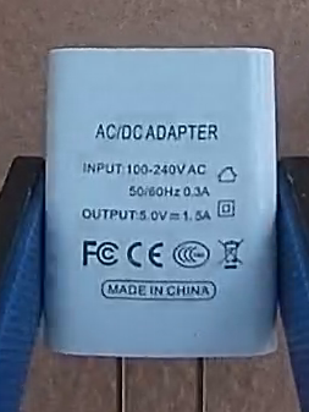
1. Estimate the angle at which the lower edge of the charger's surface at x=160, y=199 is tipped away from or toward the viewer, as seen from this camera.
4° away
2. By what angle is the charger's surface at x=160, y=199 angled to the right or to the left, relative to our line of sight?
0°
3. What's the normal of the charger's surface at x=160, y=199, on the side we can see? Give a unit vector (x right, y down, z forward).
x=0.00, y=0.08, z=-1.00
